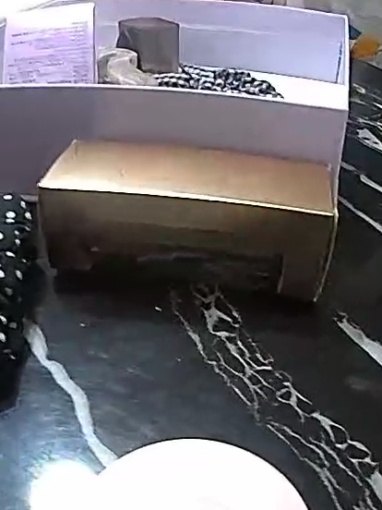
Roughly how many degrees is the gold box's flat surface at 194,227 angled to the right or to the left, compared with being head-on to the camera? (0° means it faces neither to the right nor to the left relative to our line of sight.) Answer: Left by 10°.
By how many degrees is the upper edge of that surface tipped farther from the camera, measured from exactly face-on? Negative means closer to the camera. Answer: -32
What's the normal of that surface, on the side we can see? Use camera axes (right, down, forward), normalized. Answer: (-0.16, 0.56, -0.82)
